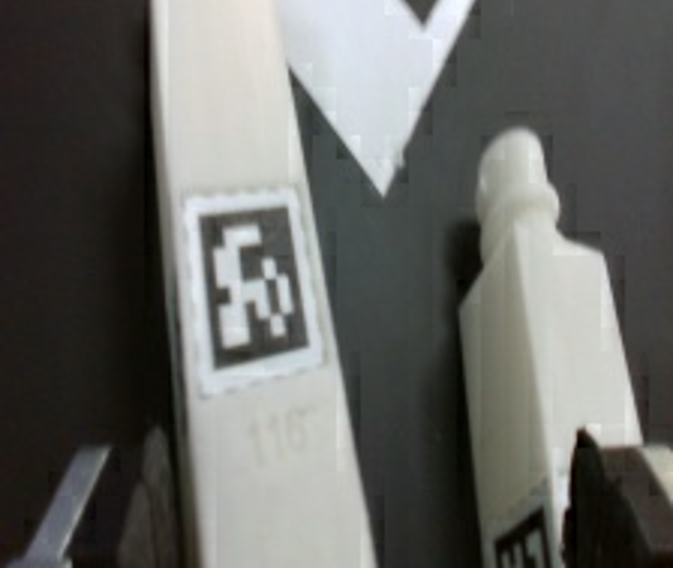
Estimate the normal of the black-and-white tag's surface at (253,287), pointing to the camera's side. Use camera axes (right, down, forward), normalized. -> x=0.28, y=-0.49, z=-0.82
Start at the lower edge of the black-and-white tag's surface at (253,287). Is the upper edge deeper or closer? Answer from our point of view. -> deeper
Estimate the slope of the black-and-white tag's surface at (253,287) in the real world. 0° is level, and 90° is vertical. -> 2°
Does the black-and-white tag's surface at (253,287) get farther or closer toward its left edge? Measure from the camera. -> closer
